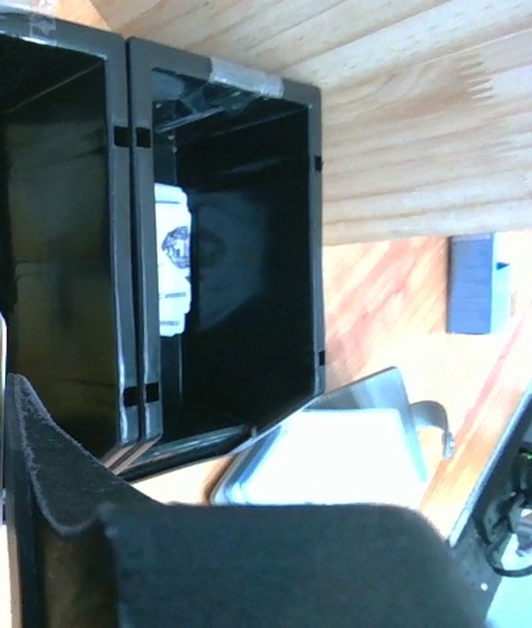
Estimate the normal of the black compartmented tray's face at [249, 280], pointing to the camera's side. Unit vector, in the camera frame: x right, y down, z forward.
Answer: (-0.52, 0.08, -0.85)
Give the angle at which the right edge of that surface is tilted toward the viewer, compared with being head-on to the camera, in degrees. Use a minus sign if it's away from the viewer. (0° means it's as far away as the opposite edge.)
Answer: 33
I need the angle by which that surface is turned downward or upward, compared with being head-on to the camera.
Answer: 3° down
